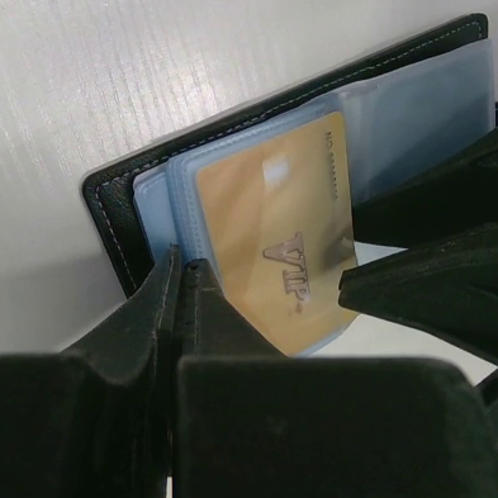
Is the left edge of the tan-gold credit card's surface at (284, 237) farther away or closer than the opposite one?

closer

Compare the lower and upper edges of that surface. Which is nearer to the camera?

upper

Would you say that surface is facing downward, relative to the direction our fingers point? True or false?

false

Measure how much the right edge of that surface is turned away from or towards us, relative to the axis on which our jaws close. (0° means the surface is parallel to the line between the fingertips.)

28° away

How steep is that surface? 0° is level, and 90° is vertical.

1°

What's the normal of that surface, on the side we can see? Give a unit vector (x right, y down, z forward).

[0.53, 0.38, -0.76]

